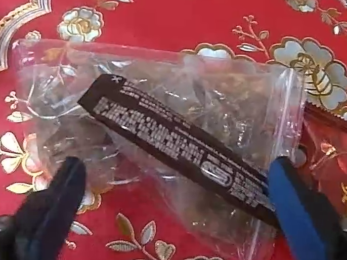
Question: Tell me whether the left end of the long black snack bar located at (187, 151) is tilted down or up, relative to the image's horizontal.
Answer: Up.

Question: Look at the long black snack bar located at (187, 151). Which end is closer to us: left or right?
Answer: Left.

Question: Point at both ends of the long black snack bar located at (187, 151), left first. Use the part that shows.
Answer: (90, 83) and (287, 213)

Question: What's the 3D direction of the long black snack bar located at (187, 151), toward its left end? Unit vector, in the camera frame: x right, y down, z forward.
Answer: x=-0.82, y=-0.56, z=-0.14

